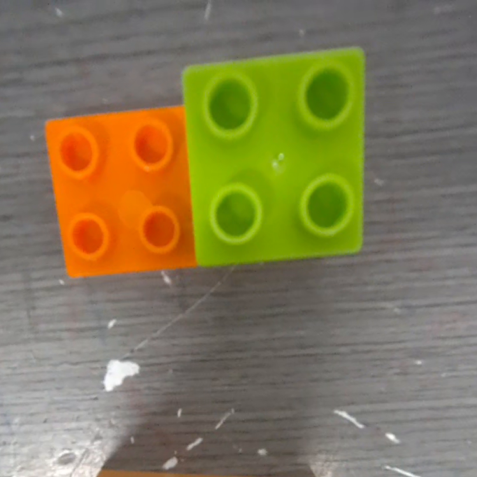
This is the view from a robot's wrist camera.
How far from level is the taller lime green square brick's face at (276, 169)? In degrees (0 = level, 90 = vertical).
2 degrees
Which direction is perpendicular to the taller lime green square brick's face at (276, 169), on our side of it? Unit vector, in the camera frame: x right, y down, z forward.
x=-0.01, y=-0.03, z=-1.00
